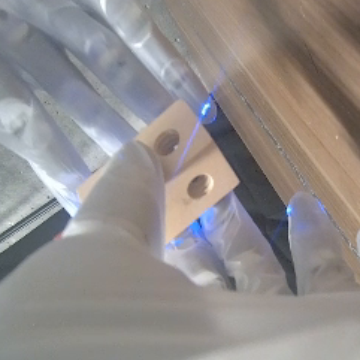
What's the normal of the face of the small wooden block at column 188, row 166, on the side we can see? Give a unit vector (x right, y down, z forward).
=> x=-0.08, y=-0.02, z=-1.00
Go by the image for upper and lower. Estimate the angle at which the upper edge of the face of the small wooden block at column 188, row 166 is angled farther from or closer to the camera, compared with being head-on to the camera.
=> Farther from the camera by 3°
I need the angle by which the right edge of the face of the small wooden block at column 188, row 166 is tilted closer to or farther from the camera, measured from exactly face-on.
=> Closer to the camera by 3°
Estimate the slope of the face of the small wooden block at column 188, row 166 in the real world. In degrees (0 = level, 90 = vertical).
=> 87°
